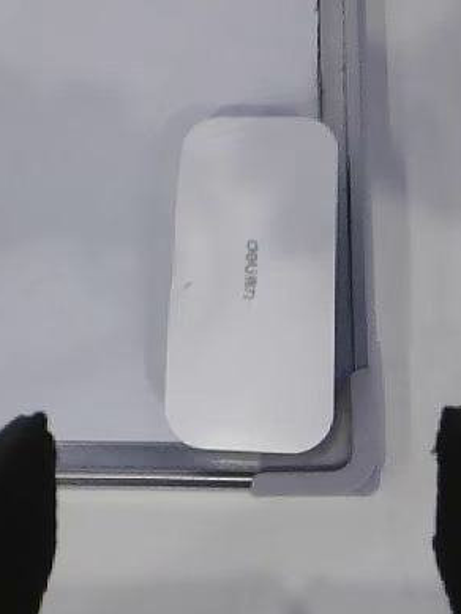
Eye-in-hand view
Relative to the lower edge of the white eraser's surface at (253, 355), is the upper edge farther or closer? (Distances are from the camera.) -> farther
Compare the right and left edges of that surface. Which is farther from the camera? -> the left edge
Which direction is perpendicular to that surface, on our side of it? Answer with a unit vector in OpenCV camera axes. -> [-0.17, -0.24, -0.96]
